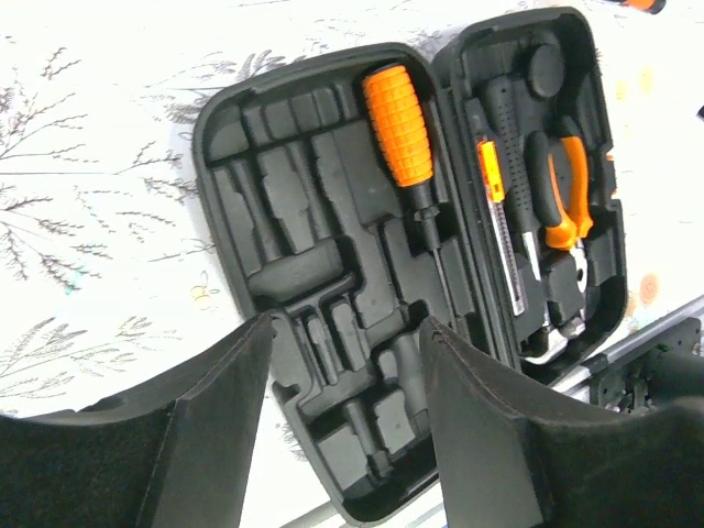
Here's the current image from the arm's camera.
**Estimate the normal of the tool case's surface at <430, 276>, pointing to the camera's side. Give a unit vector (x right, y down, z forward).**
(0.49, 0.11, -0.87)

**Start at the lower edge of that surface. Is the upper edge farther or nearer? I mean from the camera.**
nearer

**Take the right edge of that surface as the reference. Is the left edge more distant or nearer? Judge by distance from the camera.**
nearer

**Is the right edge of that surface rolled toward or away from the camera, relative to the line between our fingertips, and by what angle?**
29° away

